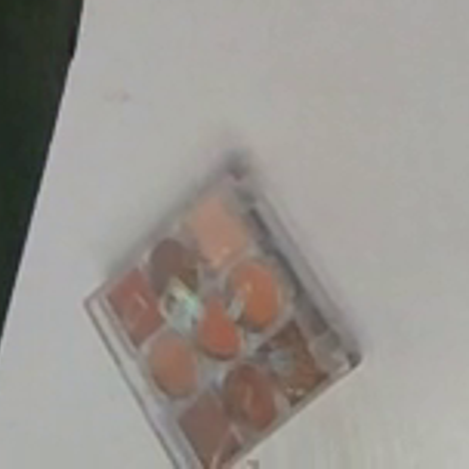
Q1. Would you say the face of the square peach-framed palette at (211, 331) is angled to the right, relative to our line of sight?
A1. No

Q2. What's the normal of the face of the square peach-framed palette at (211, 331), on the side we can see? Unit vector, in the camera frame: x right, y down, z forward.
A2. [-0.61, 0.30, -0.74]

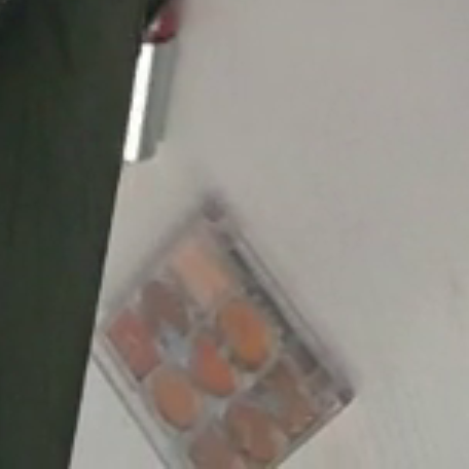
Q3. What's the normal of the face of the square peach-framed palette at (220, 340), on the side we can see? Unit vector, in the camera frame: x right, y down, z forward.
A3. [-0.62, 0.38, -0.69]

